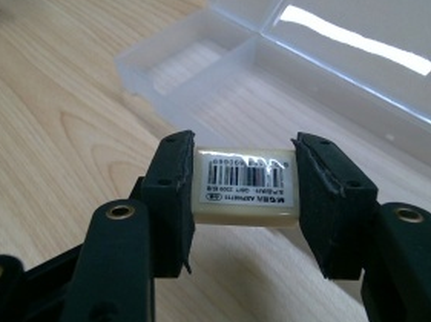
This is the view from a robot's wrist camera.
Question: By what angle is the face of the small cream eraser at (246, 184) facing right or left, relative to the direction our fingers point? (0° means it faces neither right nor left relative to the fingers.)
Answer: 1° right

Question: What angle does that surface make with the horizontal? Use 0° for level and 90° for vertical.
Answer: 14°

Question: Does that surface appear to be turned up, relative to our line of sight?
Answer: yes

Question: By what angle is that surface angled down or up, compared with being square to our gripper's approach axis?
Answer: 41° up

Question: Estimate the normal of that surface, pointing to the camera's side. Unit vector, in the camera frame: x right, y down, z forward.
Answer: (0.02, -0.35, -0.93)

